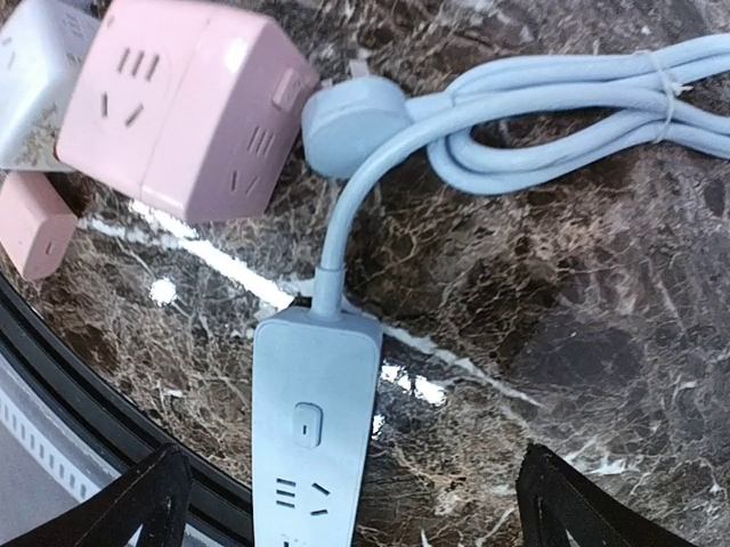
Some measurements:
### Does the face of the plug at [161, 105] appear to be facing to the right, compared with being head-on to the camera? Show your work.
Normal (right, down, forward): (-0.12, 0.15, -0.98)
Result: nope

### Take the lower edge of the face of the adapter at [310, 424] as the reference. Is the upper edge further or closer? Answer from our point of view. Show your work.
Normal (right, down, forward): (-0.13, 0.14, -0.98)
Result: closer

